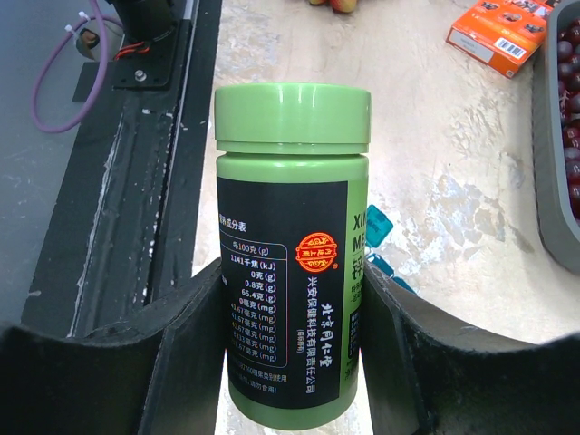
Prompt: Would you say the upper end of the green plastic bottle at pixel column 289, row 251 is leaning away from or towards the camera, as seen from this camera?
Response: towards the camera

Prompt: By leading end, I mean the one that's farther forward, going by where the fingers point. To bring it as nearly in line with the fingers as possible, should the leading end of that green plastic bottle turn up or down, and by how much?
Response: turn it down by 52 degrees

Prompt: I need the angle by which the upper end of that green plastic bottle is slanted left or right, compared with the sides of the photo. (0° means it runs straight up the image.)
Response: left by 2 degrees

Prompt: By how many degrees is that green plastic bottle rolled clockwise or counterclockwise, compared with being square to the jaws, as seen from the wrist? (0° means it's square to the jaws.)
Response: counterclockwise by 2 degrees

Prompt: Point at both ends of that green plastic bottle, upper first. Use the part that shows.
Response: column 283, row 83 and column 296, row 430

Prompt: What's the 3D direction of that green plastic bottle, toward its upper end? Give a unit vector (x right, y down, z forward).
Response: [-0.04, -0.98, -0.20]

